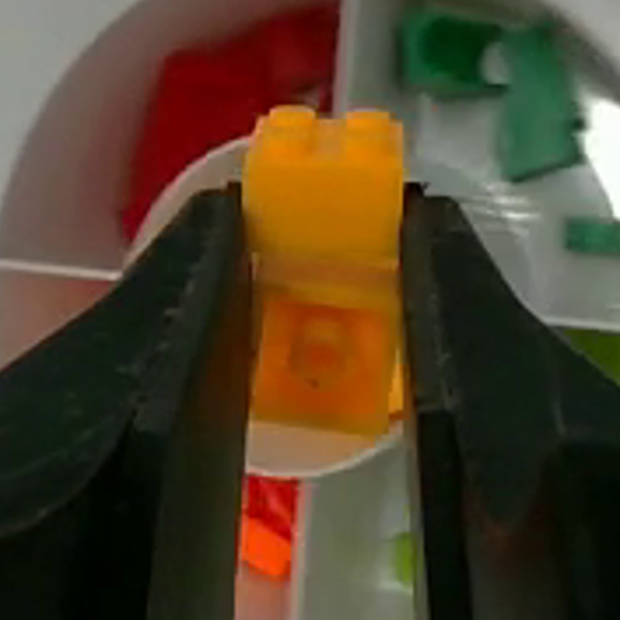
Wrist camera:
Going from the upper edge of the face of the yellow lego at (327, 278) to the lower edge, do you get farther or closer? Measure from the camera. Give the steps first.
Normal (right, down, forward): [-0.07, 0.51, -0.85]
Result: farther
